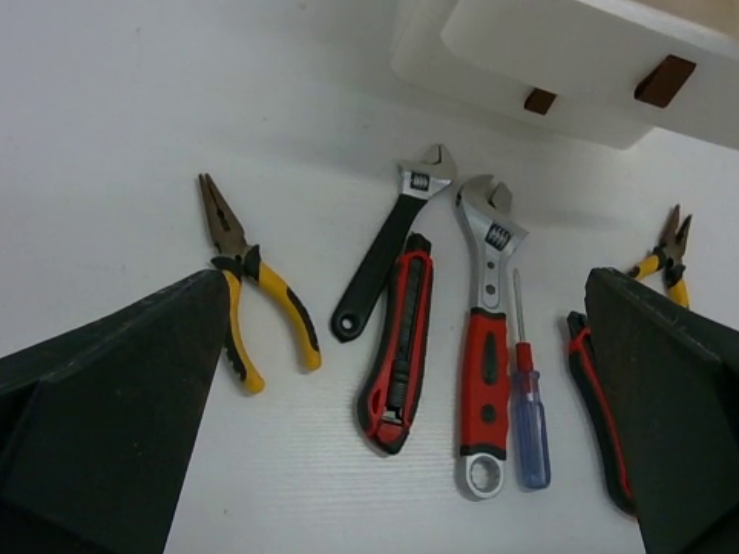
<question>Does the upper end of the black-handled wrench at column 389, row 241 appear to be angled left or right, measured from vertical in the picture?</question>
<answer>right</answer>
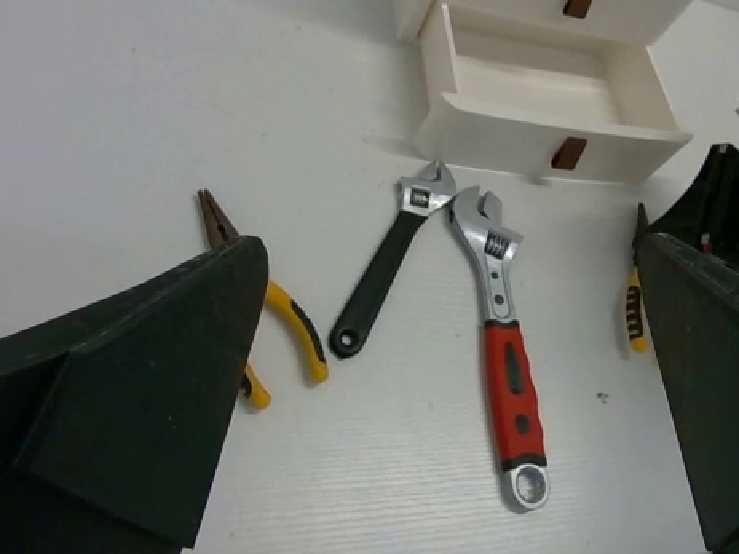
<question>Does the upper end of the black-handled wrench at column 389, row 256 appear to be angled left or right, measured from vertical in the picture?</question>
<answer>right</answer>
